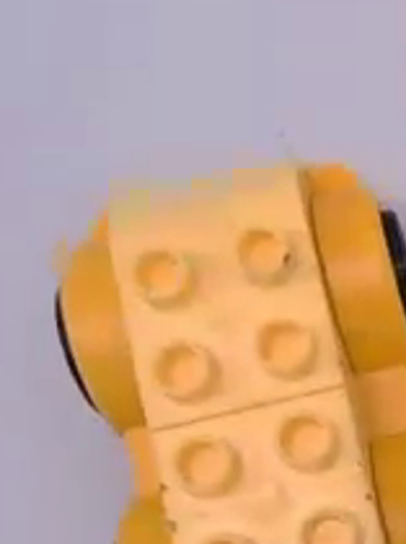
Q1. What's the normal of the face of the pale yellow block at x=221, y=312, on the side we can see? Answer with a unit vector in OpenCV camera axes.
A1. x=-0.24, y=-0.30, z=-0.92

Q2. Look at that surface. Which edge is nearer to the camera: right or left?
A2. Right.

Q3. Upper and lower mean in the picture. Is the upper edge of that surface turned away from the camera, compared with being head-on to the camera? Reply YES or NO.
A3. YES

